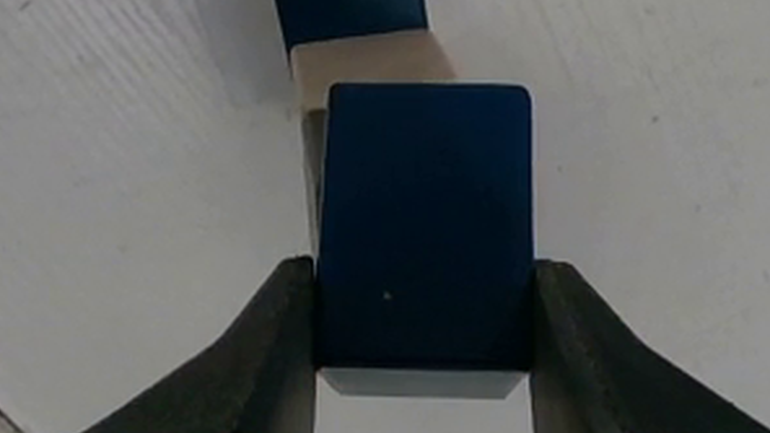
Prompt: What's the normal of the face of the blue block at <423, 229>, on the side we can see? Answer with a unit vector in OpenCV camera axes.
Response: x=-0.03, y=-0.24, z=-0.97

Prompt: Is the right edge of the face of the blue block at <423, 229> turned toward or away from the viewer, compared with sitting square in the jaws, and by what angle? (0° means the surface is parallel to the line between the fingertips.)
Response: away by 2 deg

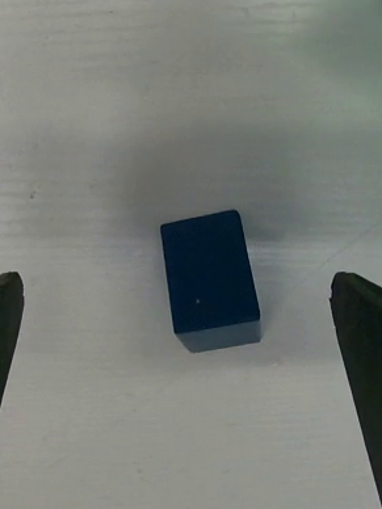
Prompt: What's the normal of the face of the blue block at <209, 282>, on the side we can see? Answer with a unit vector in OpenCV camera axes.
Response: x=-0.15, y=-0.36, z=-0.92

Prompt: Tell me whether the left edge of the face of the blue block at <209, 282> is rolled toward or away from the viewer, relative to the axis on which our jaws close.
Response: away

